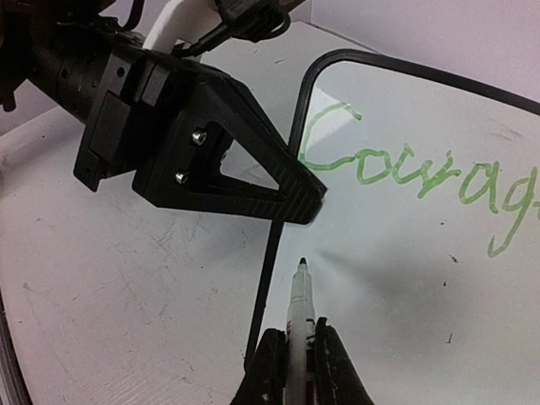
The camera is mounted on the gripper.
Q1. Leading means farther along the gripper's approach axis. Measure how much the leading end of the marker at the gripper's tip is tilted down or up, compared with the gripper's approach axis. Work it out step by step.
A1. Ends: upper (302,258); lower (299,404)
Axis, lower to upper (right, down, forward): x=0.10, y=-0.30, z=0.95
Fingers: x=0.07, y=-0.52, z=0.85
Result: Down by 14 deg

